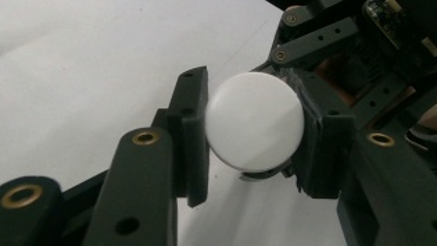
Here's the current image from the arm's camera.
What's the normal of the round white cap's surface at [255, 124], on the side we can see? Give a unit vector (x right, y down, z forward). [-0.02, -0.09, -1.00]
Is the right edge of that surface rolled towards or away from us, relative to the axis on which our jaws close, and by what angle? 0°
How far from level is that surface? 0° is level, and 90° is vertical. 43°
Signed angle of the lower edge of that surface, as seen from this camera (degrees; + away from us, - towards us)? -5
